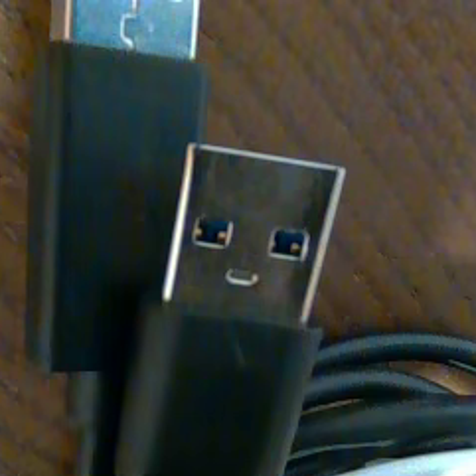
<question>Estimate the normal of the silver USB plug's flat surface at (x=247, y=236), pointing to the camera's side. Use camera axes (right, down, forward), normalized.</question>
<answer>x=0.19, y=0.11, z=-0.98</answer>
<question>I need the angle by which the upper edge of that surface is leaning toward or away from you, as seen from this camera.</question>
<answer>Toward by 6°.</answer>
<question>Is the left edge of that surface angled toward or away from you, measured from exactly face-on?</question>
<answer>Toward.</answer>
